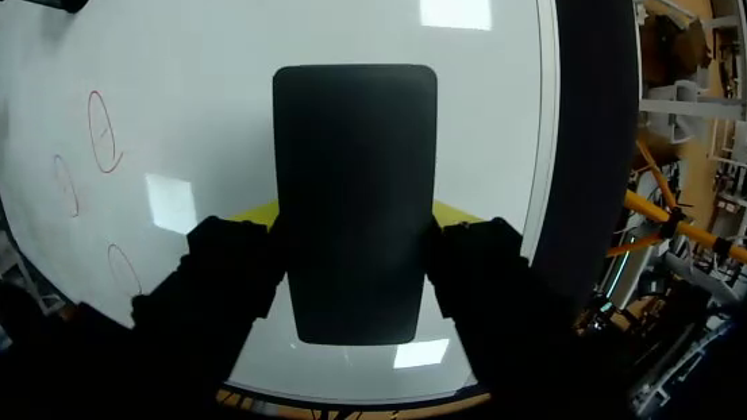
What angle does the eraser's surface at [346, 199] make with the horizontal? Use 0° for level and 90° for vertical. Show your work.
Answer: Normal (right, down, forward): x=0.10, y=0.42, z=-0.90
Up: x=0.05, y=0.42, z=-0.90
Result: 3 degrees
